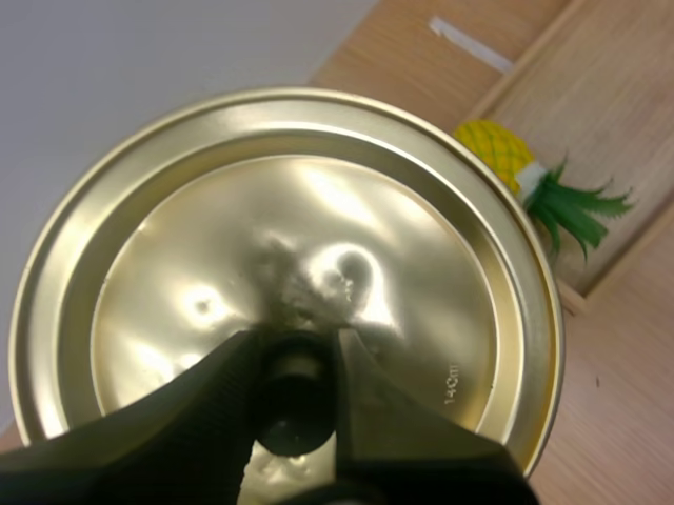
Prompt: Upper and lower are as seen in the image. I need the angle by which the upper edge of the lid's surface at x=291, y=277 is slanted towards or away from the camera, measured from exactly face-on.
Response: 6° towards

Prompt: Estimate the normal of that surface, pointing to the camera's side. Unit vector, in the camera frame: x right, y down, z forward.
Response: x=0.00, y=0.04, z=-1.00

